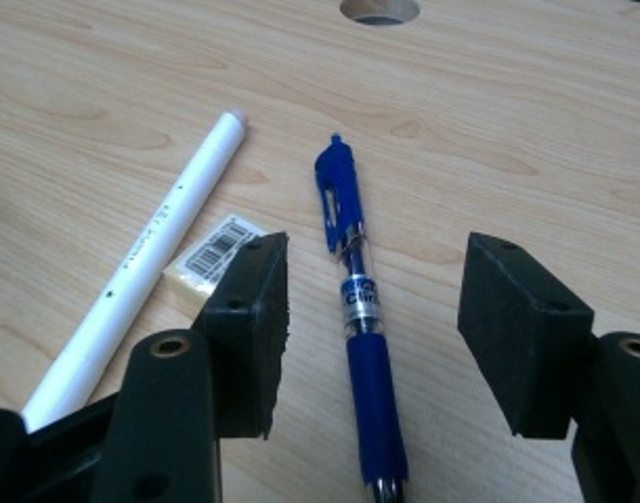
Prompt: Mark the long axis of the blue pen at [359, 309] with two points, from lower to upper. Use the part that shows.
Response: [391, 501] and [331, 135]

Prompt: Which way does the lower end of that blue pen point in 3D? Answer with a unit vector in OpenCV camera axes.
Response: x=0.09, y=0.78, z=-0.62

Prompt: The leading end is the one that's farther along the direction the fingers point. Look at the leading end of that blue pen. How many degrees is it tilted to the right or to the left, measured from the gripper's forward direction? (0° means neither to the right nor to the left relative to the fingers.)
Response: 7° left

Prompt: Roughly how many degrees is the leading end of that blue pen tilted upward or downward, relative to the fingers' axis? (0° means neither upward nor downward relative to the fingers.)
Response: 33° up

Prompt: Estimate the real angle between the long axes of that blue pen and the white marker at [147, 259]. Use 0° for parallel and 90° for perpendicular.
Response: 20°

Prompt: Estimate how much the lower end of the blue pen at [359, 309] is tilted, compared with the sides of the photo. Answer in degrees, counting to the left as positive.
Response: -9

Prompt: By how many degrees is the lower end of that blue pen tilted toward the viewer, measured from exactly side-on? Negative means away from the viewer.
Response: 36

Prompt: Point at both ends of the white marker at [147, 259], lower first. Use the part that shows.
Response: [38, 433] and [240, 110]

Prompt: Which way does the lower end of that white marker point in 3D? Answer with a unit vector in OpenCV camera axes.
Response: x=-0.27, y=0.77, z=-0.58

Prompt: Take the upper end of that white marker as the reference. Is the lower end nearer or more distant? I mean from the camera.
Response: nearer

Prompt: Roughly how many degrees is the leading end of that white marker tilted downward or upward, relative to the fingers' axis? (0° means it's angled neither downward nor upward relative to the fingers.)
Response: 35° up

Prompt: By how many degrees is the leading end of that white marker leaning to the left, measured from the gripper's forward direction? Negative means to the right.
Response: -18

